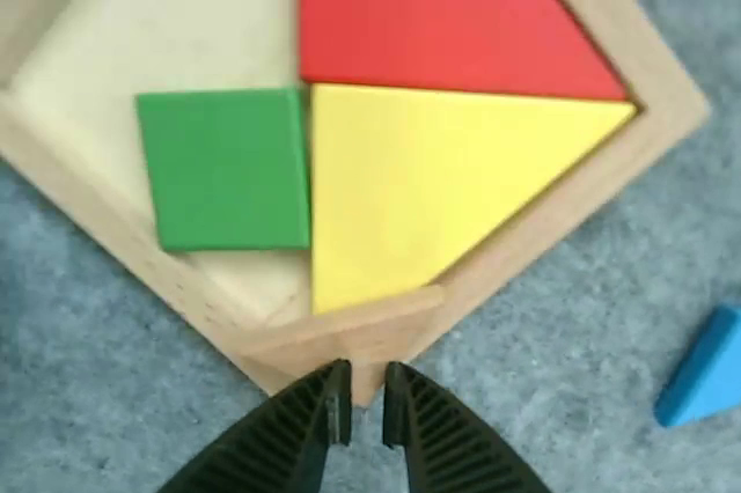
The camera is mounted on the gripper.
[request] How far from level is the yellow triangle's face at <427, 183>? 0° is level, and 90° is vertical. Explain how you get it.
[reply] Normal (right, down, forward): [-0.03, 0.24, -0.97]
Up: [-0.05, 0.23, -0.97]
Result: 1°
